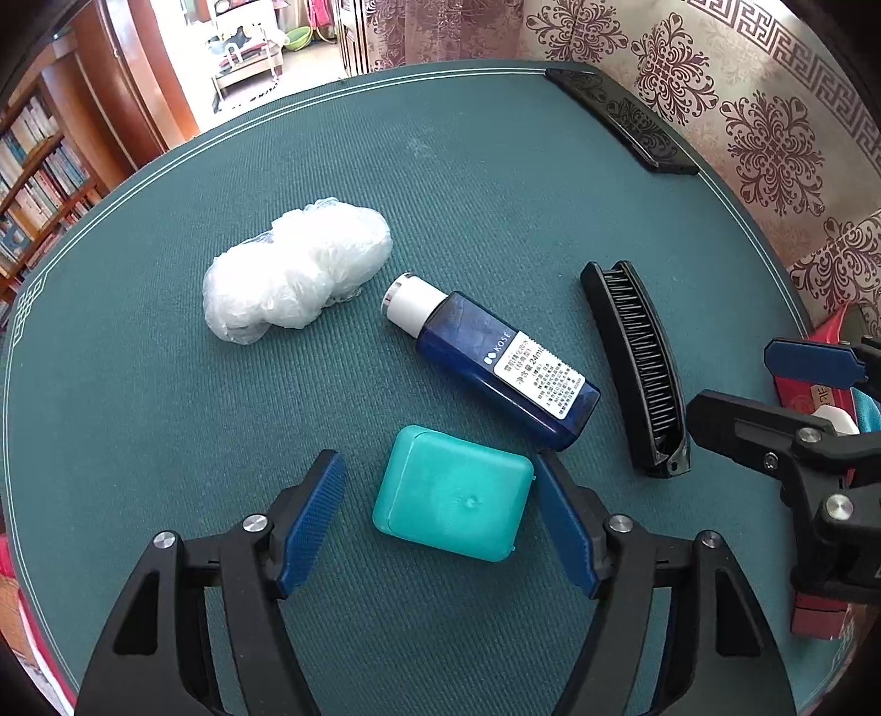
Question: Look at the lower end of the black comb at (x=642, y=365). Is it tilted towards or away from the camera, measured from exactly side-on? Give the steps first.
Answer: Ends: lower (x=665, y=478); upper (x=604, y=256)
Axis, upper to lower (right, down, forward): x=0.15, y=0.94, z=-0.32
Result: towards

